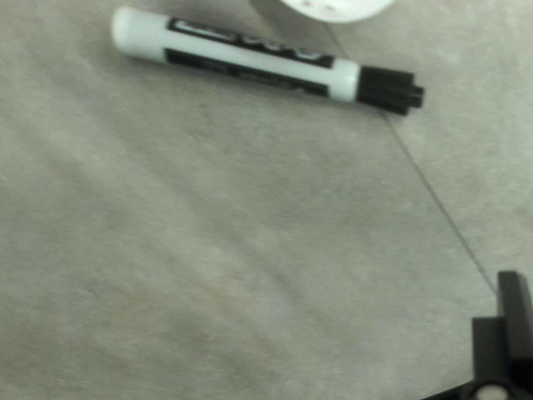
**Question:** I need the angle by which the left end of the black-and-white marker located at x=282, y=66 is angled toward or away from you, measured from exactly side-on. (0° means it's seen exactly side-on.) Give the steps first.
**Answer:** Ends: left x=111, y=27; right x=422, y=99
Axis, right to left (right, down, forward): (-0.96, -0.17, 0.20)
Result: away by 13°

